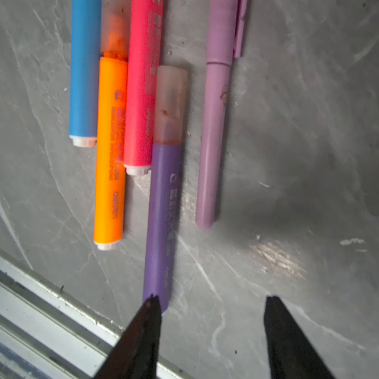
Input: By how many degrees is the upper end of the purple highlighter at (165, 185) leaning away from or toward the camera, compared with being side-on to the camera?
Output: 18 degrees toward
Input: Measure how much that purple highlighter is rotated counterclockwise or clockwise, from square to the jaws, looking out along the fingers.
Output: 7 degrees clockwise
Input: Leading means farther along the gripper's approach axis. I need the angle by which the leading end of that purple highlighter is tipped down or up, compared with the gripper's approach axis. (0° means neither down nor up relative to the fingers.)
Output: 74 degrees up
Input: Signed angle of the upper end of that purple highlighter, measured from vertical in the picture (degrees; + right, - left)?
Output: 5
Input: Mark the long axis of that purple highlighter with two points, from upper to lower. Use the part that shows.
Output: (176, 67) and (155, 311)
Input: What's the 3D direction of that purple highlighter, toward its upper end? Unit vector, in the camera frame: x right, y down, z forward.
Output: x=0.10, y=-0.96, z=-0.27
